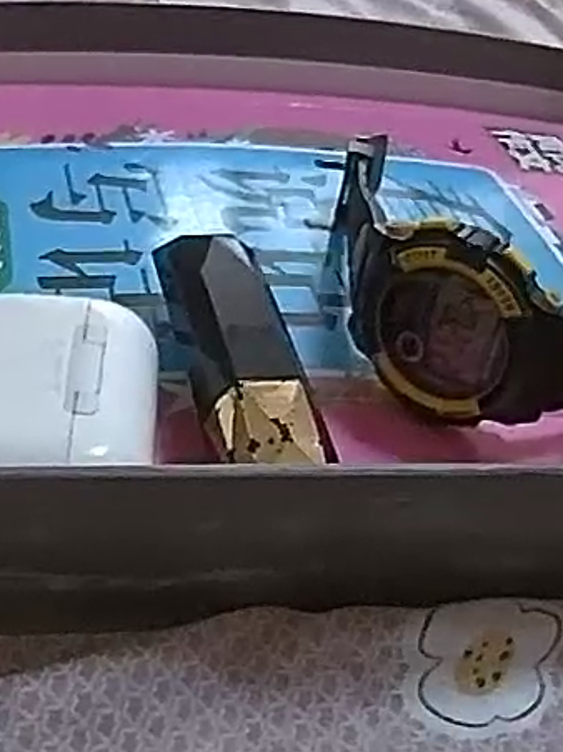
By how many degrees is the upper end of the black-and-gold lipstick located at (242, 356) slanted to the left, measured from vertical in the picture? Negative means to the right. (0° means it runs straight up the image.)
19

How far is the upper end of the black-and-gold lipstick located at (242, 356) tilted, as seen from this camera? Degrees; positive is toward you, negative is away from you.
-49

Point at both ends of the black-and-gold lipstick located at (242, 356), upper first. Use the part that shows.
(196, 230) and (285, 483)

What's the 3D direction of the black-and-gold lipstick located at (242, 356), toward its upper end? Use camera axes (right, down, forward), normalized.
(-0.24, -0.65, 0.72)

